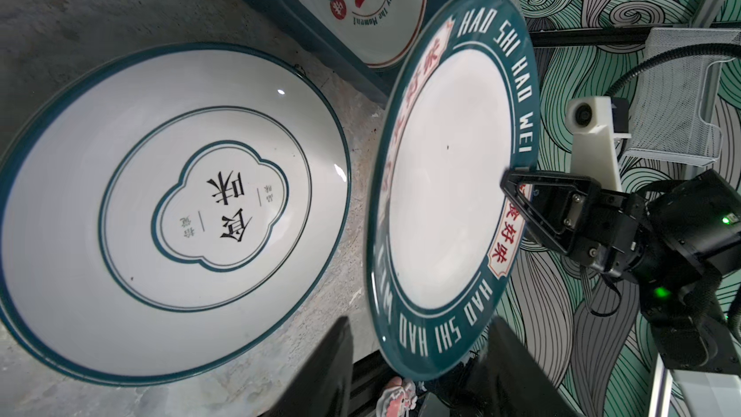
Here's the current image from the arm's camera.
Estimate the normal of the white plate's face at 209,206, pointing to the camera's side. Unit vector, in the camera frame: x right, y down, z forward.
[0.75, 0.24, -0.62]
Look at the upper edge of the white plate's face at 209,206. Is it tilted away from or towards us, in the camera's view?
Towards
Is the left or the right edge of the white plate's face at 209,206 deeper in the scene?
Right
